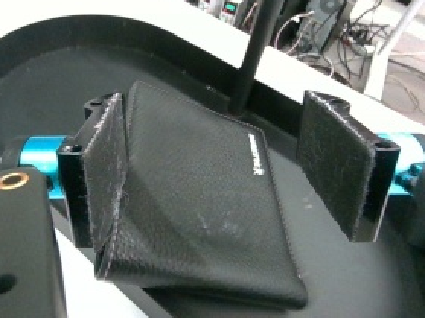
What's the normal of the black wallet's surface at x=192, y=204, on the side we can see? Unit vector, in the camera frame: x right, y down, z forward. [0.23, -0.62, -0.75]
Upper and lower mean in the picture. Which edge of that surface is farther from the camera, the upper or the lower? The upper edge.
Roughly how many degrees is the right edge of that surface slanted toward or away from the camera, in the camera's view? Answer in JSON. {"direction": "away", "degrees": 13}
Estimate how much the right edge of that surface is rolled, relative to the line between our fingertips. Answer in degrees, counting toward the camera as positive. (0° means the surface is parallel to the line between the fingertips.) -10
